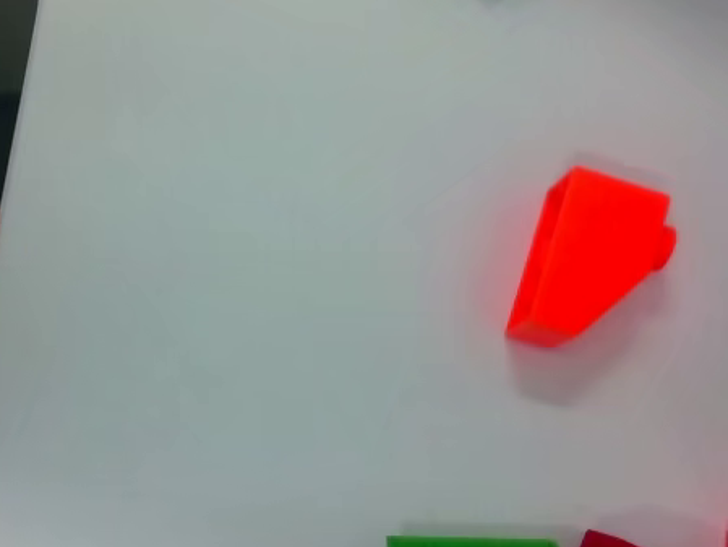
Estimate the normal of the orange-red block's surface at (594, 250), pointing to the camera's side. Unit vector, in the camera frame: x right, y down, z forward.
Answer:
x=0.13, y=-0.20, z=-0.97
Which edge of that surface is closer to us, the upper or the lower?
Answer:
Lower
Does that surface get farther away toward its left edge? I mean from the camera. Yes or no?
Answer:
No
